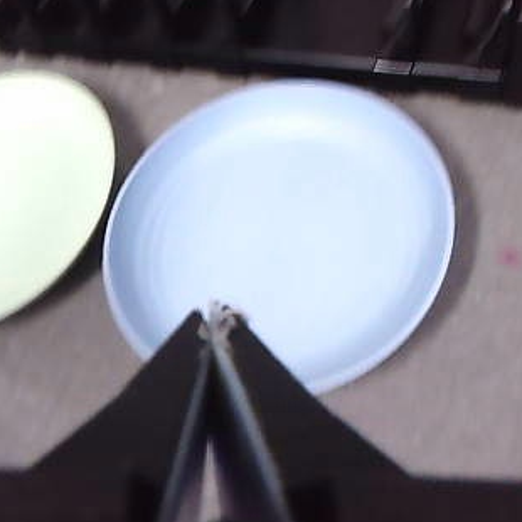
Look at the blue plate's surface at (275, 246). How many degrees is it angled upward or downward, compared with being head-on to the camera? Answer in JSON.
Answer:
{"direction": "up", "degrees": 27}
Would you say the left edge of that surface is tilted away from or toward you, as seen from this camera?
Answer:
Away.
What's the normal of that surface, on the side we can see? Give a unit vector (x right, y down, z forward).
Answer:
[-0.27, -0.42, -0.87]
